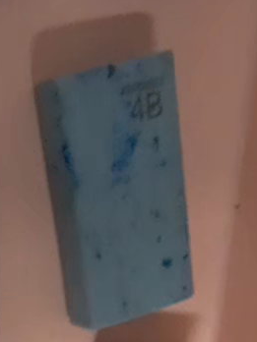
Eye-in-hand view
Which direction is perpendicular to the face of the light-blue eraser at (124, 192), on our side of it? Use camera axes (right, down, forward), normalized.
(0.54, 0.01, -0.84)
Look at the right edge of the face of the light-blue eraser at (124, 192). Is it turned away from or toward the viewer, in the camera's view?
Away from the viewer
